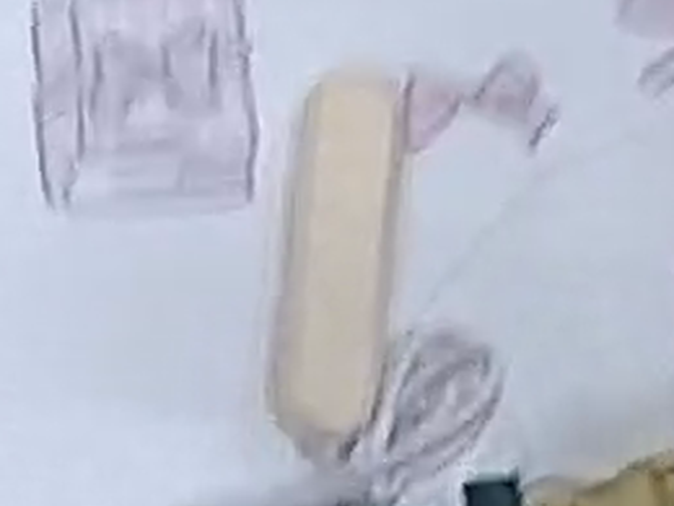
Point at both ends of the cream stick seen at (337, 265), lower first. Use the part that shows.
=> (315, 461) and (359, 69)
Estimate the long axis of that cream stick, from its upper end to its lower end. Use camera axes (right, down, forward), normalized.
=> x=-0.11, y=0.96, z=-0.27
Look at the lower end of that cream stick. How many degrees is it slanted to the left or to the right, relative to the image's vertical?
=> 6 degrees to the left.
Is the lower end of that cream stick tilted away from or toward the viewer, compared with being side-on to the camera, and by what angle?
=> 16 degrees toward the viewer.
